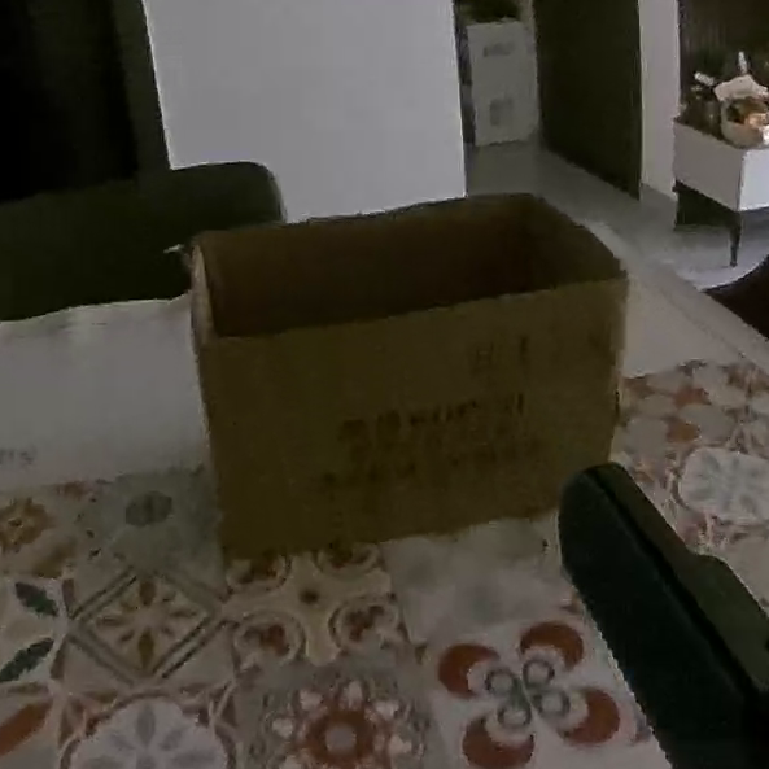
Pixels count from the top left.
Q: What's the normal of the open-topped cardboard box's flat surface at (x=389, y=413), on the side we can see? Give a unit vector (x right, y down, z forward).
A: x=0.19, y=0.54, z=-0.82
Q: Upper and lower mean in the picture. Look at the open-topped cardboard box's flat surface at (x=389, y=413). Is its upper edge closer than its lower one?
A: yep
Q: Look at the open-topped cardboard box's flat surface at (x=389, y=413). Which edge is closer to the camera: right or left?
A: left
